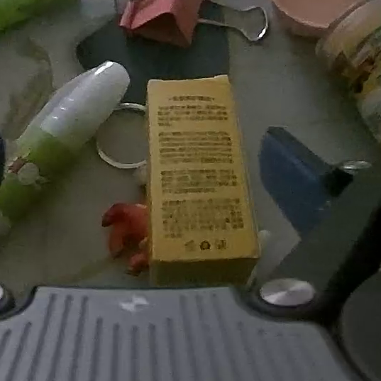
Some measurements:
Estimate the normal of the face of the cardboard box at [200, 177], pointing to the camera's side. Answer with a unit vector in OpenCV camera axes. (0.07, -0.50, -0.86)
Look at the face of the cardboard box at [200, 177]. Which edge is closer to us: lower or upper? the lower edge
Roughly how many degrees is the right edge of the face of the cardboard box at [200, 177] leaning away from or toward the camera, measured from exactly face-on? away from the camera by 6 degrees
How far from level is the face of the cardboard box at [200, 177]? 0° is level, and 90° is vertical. 14 degrees
